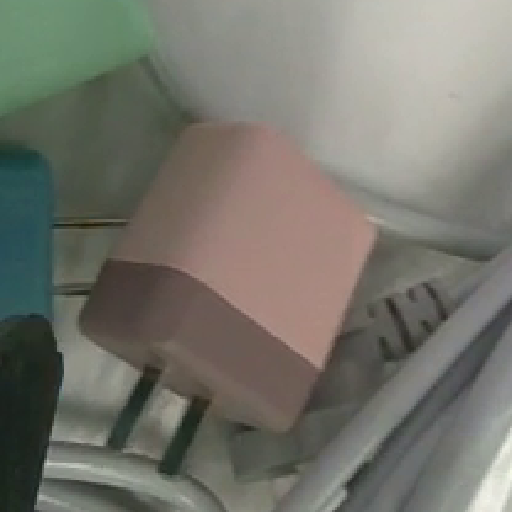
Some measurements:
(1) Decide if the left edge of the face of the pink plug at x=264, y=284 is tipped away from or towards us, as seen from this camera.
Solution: Towards us.
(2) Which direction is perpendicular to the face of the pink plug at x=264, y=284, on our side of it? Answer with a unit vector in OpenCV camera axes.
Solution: [0.60, 0.01, -0.80]
